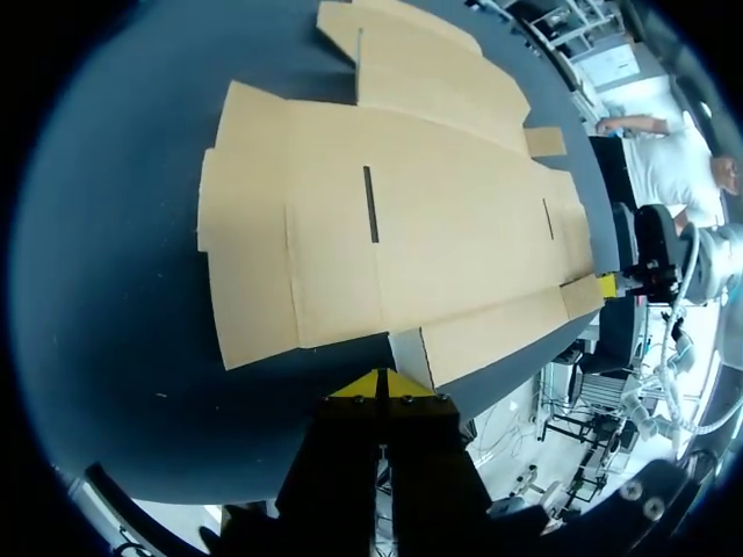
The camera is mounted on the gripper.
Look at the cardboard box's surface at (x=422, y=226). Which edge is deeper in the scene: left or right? Right
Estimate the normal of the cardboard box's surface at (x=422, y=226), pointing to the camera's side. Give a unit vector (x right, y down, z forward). (0.37, -0.06, -0.93)
